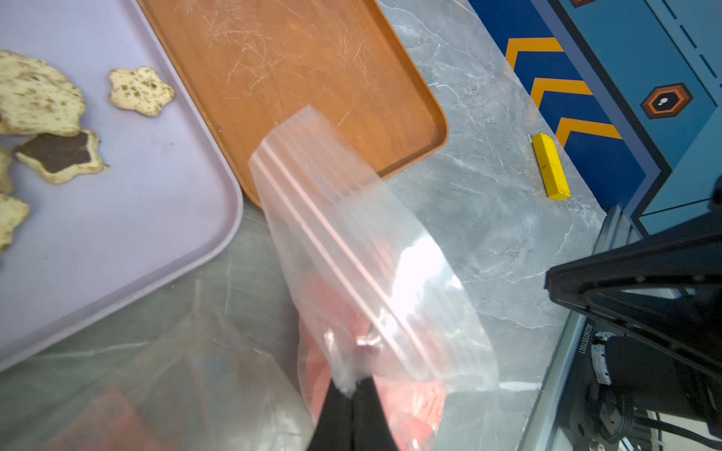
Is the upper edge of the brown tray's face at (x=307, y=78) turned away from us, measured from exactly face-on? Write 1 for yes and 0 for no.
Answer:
1
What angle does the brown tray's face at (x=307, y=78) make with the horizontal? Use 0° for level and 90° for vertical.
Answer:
1°.
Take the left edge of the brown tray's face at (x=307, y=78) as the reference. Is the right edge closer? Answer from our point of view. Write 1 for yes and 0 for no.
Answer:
0
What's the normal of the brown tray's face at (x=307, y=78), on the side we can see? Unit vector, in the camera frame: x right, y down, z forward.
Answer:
(0.46, -0.30, -0.84)
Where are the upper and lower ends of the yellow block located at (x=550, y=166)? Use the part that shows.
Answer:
(x=540, y=133) and (x=560, y=200)
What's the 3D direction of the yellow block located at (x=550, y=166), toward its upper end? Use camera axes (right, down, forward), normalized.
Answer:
(-0.03, -0.95, 0.31)
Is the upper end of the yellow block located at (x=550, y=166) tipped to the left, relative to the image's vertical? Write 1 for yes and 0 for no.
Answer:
1
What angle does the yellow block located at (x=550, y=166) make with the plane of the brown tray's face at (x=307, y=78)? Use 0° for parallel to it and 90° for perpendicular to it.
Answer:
1°.
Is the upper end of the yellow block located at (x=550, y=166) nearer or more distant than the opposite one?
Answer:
More distant.
